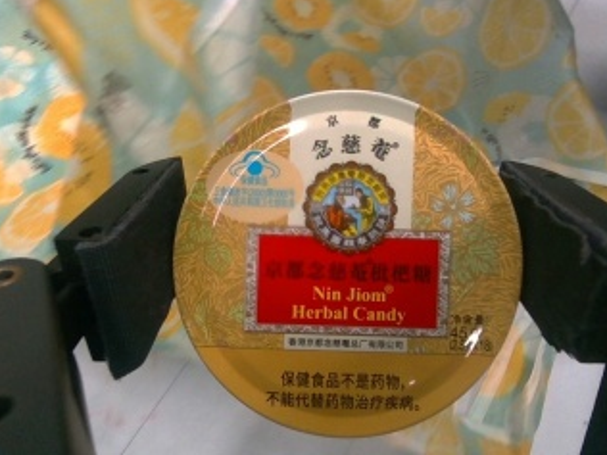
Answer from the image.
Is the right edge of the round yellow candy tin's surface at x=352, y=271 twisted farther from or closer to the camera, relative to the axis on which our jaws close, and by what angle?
closer by 1°
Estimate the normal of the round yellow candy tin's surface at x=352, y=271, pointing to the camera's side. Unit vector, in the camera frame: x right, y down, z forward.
x=-0.03, y=0.01, z=-1.00
